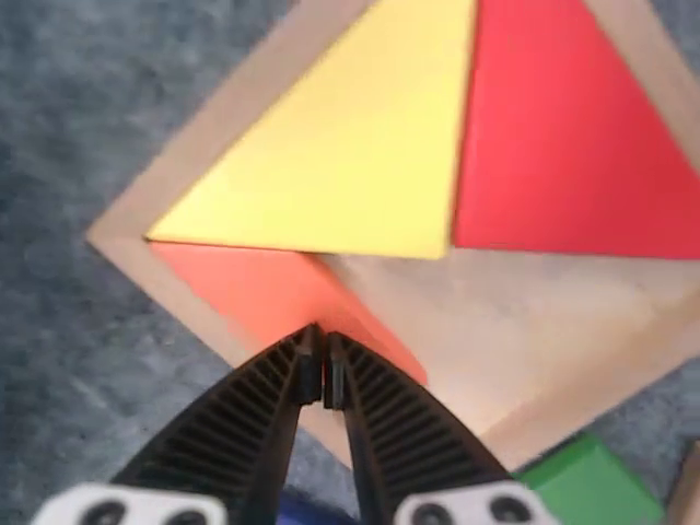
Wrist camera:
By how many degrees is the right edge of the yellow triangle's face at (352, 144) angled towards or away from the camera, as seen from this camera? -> towards by 1 deg
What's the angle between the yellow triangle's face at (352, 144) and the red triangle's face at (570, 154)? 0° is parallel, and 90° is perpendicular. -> 2 deg
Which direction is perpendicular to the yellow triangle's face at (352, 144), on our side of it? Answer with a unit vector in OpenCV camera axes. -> x=-0.02, y=0.33, z=-0.94
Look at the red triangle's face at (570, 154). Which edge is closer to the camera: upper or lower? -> upper
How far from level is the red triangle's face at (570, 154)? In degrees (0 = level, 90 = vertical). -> 3 deg
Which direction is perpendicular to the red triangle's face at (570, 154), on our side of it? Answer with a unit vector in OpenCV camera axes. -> x=0.00, y=0.33, z=-0.94
